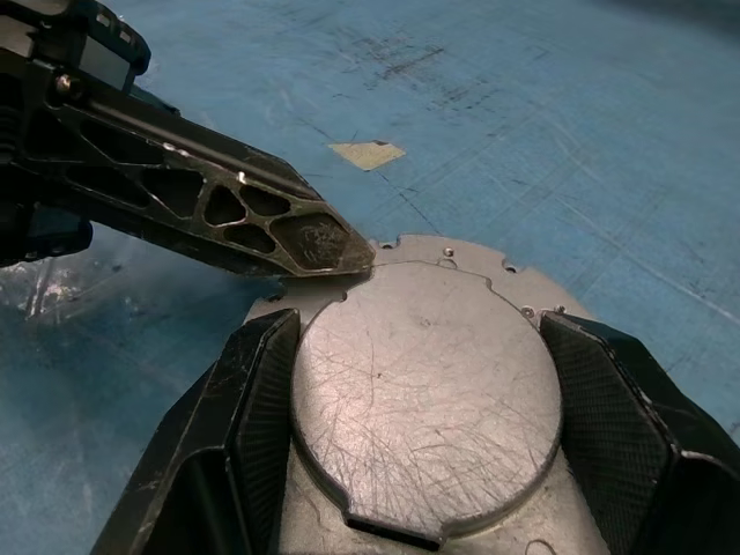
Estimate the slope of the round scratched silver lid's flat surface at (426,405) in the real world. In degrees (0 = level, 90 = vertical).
3 degrees.
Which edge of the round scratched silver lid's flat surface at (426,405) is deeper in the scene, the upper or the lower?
The upper edge.
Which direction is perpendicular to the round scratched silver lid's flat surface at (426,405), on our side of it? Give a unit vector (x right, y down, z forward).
x=0.01, y=-0.67, z=-0.74
